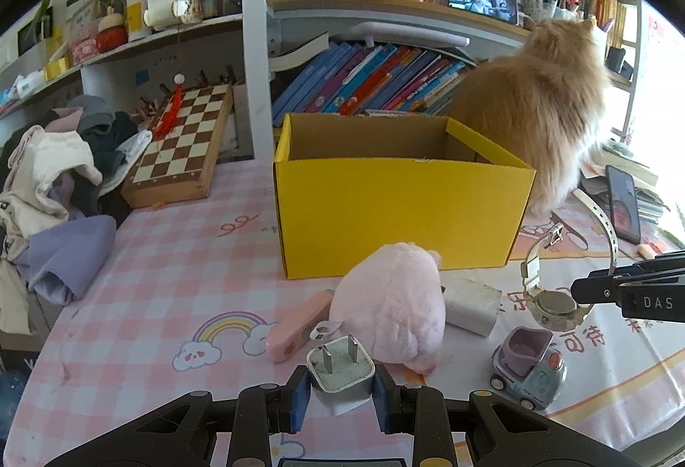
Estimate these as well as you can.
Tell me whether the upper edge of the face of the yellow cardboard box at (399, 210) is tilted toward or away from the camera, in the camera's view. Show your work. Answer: Normal (right, down, forward): x=0.11, y=0.54, z=-0.83
Result: toward the camera
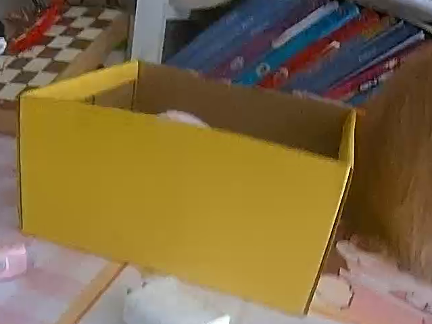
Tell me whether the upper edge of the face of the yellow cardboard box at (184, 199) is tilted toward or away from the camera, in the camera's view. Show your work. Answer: Normal (right, down, forward): x=-0.27, y=0.30, z=-0.91
Result: toward the camera
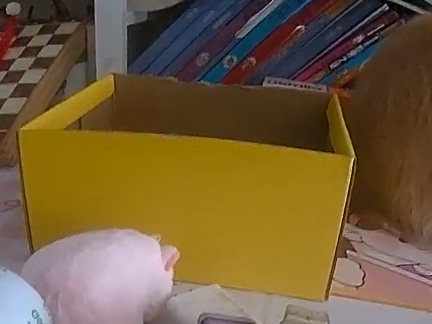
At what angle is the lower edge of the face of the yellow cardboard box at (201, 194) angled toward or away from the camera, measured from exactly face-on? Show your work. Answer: Normal (right, down, forward): x=-0.15, y=0.35, z=-0.92
Result: 25° away from the camera
